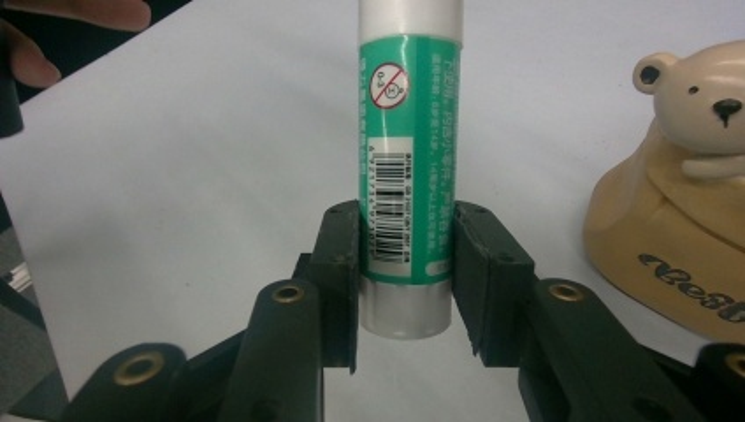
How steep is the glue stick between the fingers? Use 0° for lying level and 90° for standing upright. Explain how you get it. Ends: upper (410, 0); lower (405, 338)
Axis, lower to upper (right, down, forward): [0.00, -0.99, -0.14]
Up: [-0.20, -0.53, -0.83]
Result: 39°
